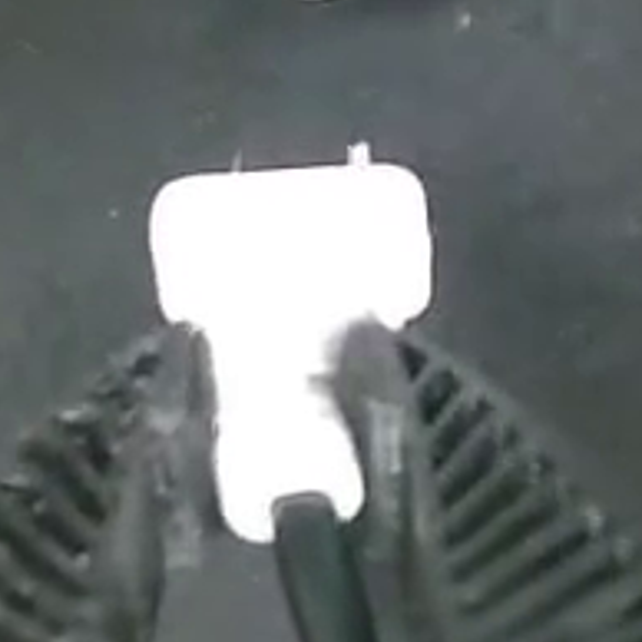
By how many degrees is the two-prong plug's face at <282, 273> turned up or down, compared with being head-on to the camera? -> up by 7°
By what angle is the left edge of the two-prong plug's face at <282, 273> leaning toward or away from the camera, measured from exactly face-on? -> away by 5°
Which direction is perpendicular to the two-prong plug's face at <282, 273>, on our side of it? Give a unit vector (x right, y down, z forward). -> x=-0.06, y=-0.08, z=-0.99
